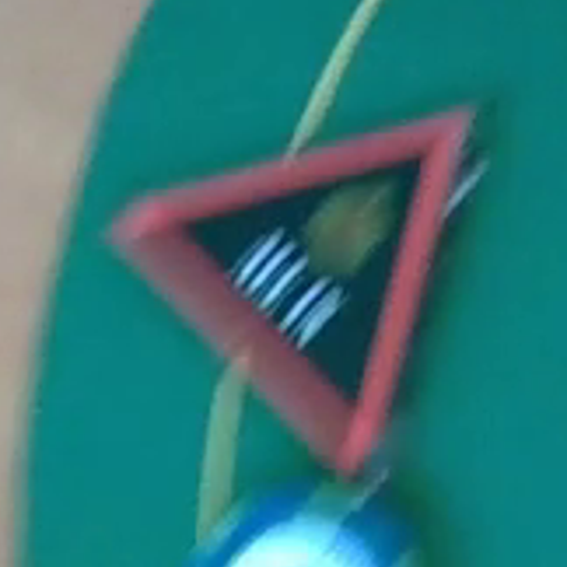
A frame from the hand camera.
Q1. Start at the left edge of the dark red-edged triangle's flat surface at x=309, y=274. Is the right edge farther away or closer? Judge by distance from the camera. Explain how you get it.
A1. Normal (right, down, forward): (-0.34, -0.19, -0.92)
Result: Closer.

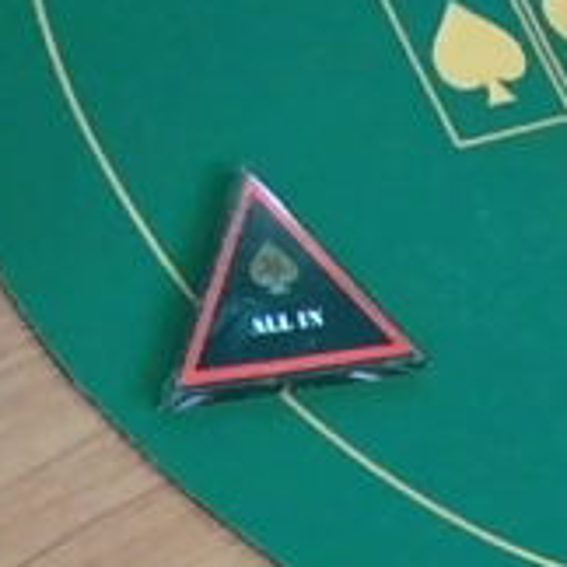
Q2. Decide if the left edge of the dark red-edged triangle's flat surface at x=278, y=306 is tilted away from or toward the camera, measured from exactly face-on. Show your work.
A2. Normal (right, down, forward): (0.26, -0.40, -0.88)
Result: Toward the camera.

